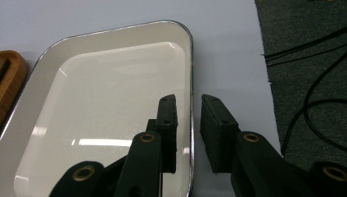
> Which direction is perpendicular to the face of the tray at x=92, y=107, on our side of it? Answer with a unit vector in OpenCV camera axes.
x=-0.25, y=-0.42, z=-0.87
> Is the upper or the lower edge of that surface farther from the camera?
The upper edge
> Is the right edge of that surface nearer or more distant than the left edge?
Nearer
